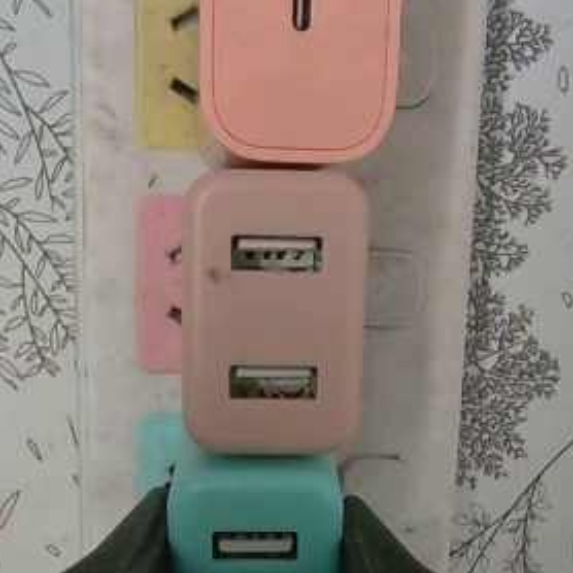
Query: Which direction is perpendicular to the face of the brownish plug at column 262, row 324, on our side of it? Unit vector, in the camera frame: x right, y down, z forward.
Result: [0.09, 0.02, -1.00]
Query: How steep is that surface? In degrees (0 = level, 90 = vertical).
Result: 3°
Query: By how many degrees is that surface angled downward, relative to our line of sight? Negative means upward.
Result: 4
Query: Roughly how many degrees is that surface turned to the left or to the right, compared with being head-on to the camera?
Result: right by 4°
